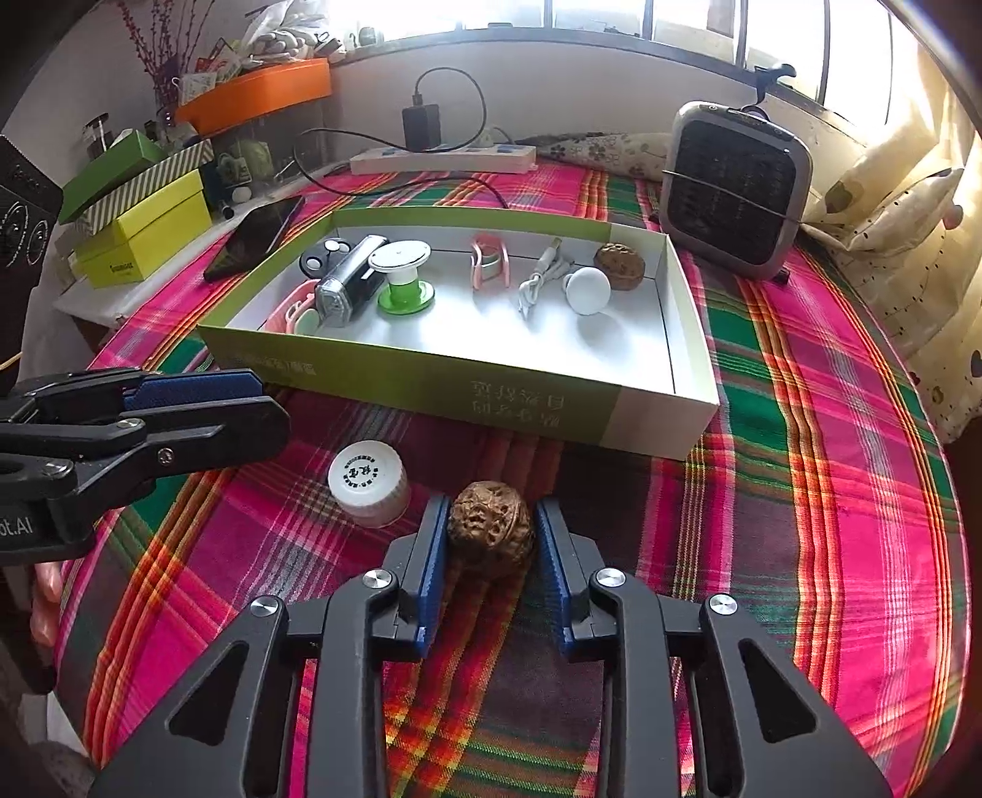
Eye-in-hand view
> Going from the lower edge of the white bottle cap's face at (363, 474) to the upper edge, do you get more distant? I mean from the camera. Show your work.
Normal (right, down, forward): [-0.02, -0.67, -0.74]
Result: yep
